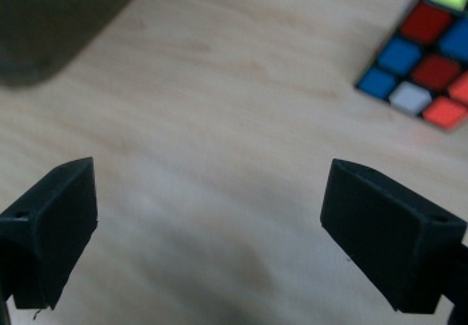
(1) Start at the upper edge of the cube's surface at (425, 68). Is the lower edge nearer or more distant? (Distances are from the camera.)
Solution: more distant
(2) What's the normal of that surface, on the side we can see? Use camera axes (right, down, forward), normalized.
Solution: x=-0.49, y=0.67, z=-0.56
